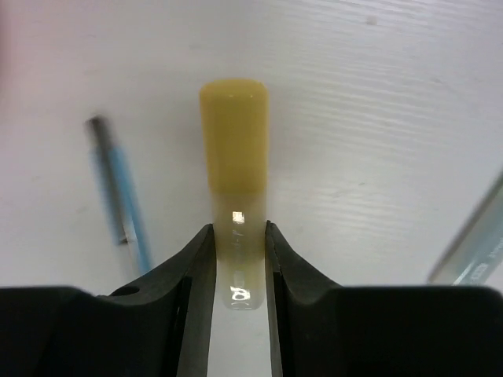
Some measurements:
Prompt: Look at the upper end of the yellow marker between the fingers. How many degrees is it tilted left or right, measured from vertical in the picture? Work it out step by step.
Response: Ends: upper [233, 79]; lower [243, 309]
Result: left by 2 degrees

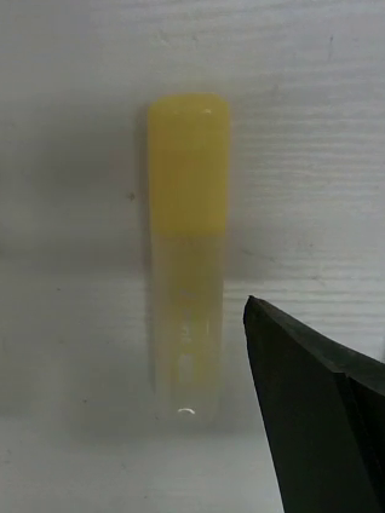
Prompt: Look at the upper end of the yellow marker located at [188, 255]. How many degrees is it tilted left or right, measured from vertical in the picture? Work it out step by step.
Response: Ends: upper [191, 93]; lower [184, 418]
Result: right by 1 degree

